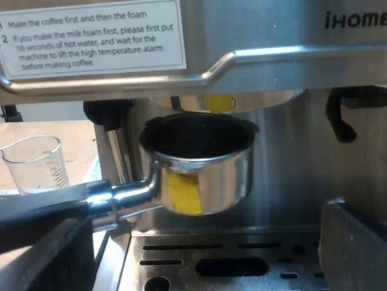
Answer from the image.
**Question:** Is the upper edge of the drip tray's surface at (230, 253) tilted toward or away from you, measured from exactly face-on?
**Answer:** away

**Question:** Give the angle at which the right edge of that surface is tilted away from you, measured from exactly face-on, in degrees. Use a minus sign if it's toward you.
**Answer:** -1

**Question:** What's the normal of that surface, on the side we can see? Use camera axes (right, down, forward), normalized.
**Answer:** x=-0.07, y=-0.87, z=-0.49

